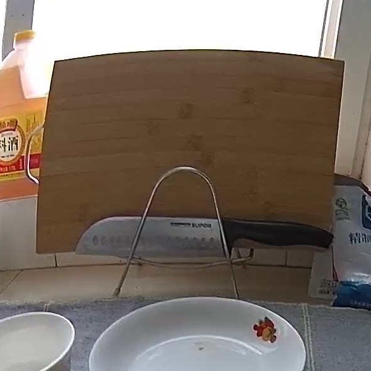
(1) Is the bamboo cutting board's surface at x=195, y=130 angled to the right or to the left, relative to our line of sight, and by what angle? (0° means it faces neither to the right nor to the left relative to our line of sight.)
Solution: Left by 4°.
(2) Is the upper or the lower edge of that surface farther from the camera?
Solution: Upper.
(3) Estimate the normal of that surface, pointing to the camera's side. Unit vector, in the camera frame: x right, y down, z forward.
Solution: x=-0.09, y=-0.11, z=-0.99
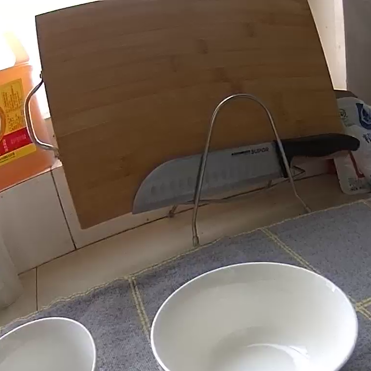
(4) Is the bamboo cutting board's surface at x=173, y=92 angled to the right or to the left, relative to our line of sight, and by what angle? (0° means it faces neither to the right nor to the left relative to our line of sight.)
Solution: Right by 18°.
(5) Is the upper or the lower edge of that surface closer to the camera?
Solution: Lower.
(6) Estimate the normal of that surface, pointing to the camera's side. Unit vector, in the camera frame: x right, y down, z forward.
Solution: x=0.33, y=-0.09, z=-0.94
